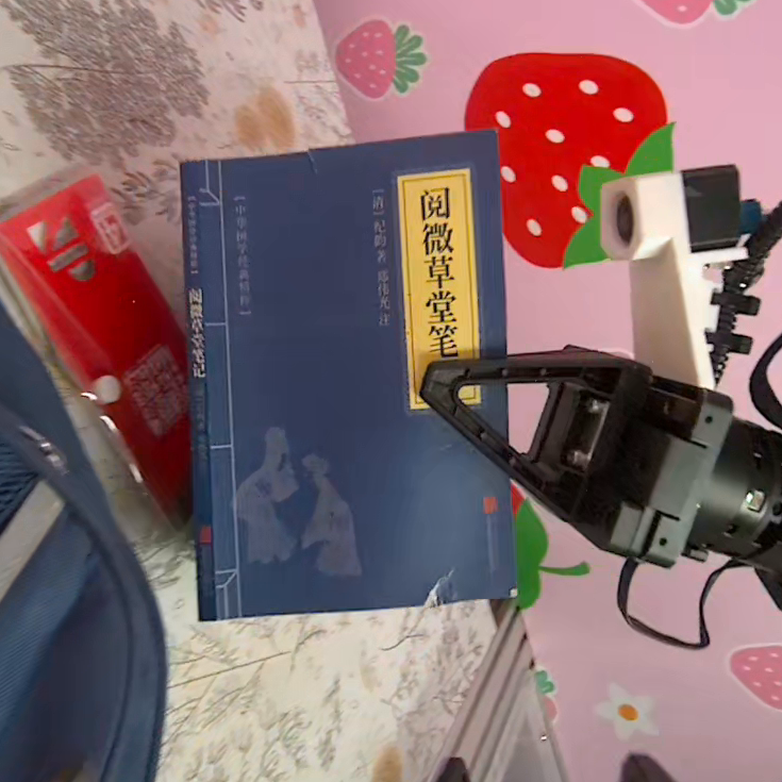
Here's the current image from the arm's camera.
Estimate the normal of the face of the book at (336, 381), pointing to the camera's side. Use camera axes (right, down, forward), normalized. (0.07, 0.03, -1.00)
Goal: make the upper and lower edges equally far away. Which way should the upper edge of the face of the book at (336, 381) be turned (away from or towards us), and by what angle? turn it 1° away from us
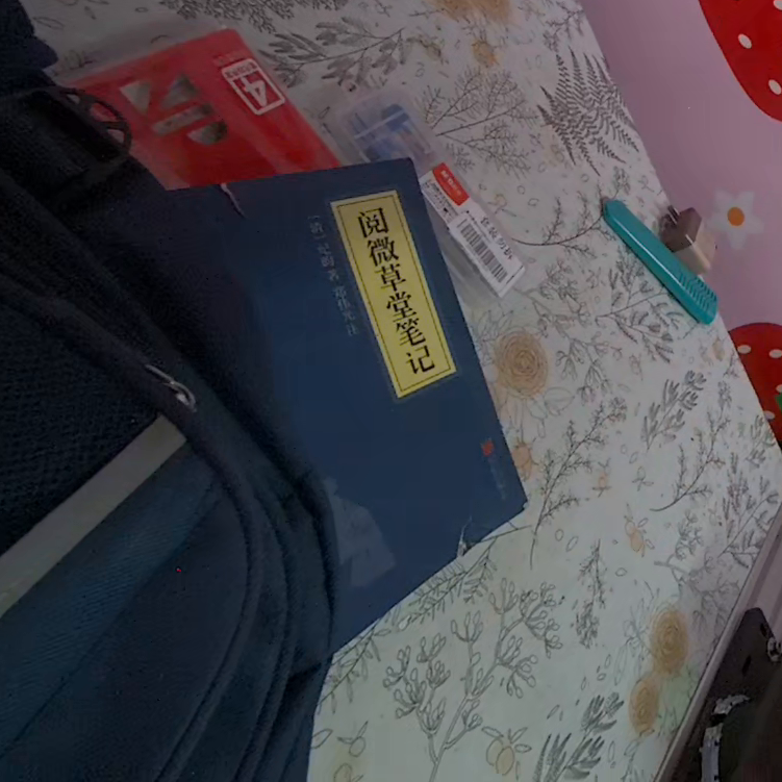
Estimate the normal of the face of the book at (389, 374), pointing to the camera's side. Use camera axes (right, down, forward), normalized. (0.56, -0.12, -0.82)
